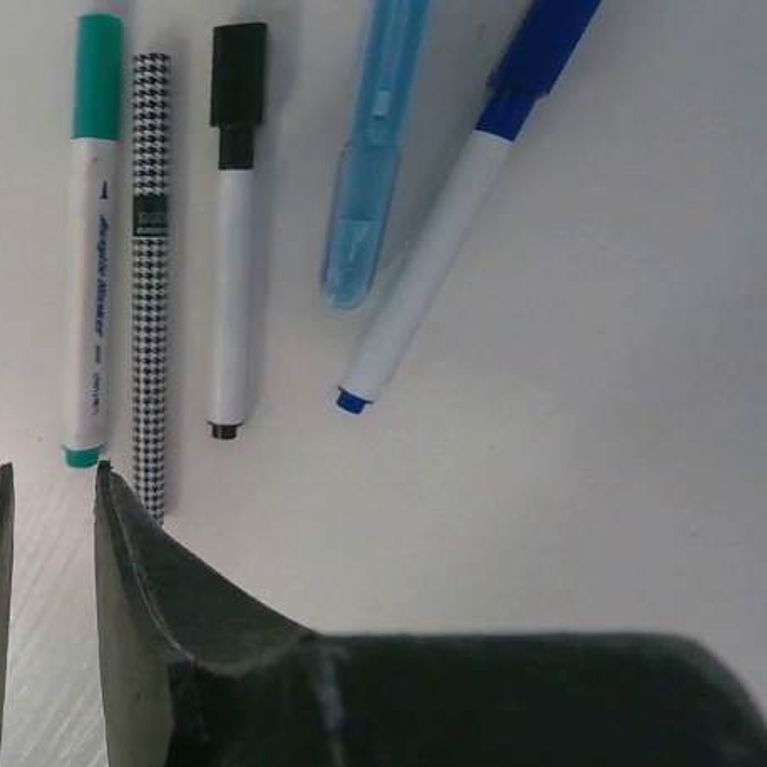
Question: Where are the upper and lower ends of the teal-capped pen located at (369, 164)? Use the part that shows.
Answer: (404, 0) and (339, 307)

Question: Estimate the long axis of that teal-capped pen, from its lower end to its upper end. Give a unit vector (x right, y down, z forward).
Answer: (0.21, -0.93, -0.31)

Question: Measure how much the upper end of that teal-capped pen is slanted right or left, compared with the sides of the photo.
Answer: 12° right

